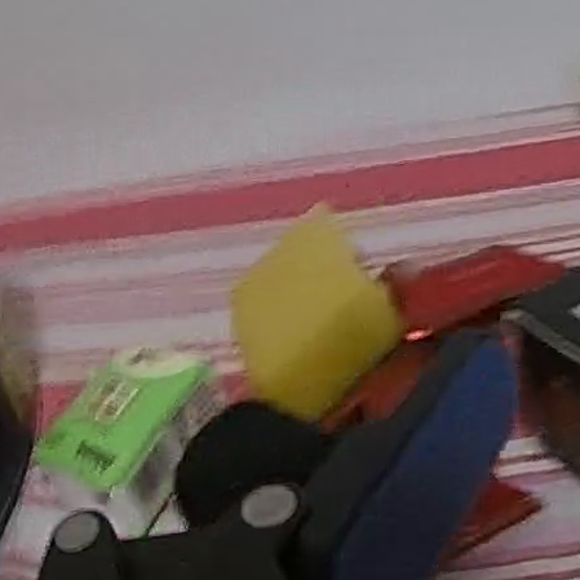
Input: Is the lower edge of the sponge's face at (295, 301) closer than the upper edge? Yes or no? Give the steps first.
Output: Normal (right, down, forward): [-0.62, -0.59, -0.51]
Result: Yes.
